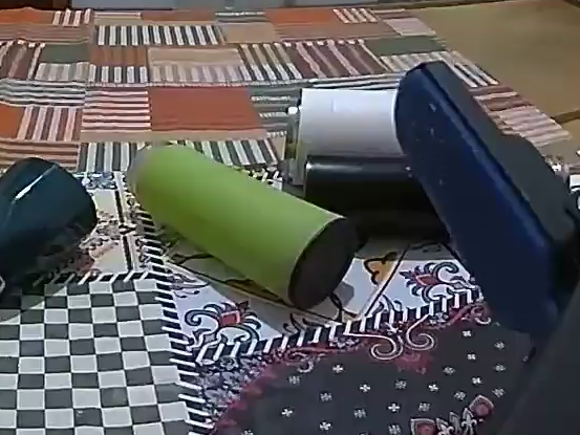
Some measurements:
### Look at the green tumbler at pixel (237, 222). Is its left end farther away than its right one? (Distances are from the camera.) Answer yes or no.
yes

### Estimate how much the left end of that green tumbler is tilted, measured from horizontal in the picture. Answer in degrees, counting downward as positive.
-30

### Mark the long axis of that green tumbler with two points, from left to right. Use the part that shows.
(135, 159) and (341, 278)

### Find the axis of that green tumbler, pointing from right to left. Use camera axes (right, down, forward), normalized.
[-0.74, -0.41, 0.53]

